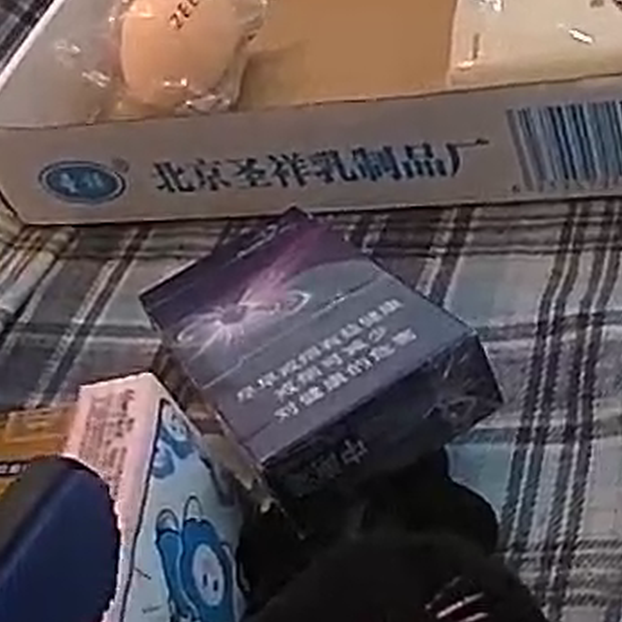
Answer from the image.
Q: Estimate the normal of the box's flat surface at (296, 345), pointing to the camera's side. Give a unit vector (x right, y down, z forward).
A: x=-0.38, y=-0.79, z=-0.47
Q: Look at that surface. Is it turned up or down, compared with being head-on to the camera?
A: Up.
